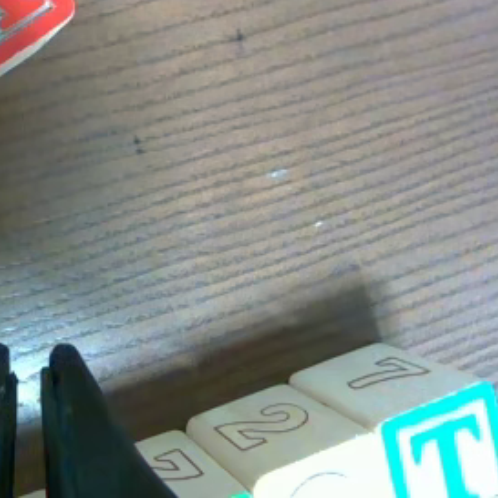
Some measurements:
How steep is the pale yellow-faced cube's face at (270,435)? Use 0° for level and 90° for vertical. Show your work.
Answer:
Normal (right, down, forward): x=-0.20, y=-0.95, z=-0.26
Up: x=0.54, y=0.11, z=-0.84
Result: 89 degrees
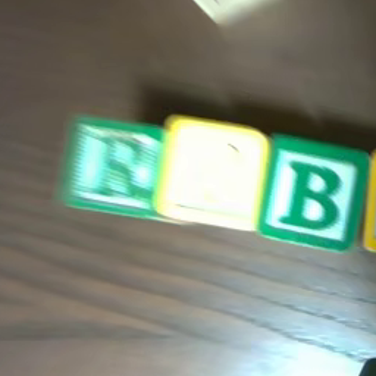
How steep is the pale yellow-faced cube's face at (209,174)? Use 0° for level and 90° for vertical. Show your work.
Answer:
Normal (right, down, forward): x=-0.43, y=-0.07, z=-0.90
Up: x=-0.43, y=-0.08, z=-0.90
Result: 1 degree
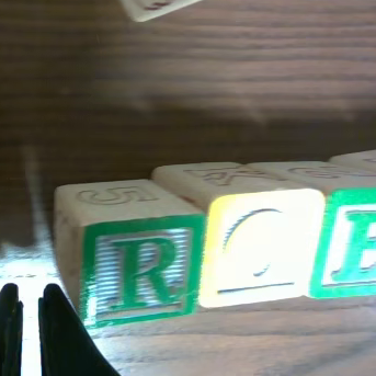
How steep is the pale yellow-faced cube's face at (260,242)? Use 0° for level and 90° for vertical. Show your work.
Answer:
Normal (right, down, forward): x=0.51, y=0.29, z=-0.81
Up: x=0.51, y=0.27, z=-0.81
Result: 1 degree
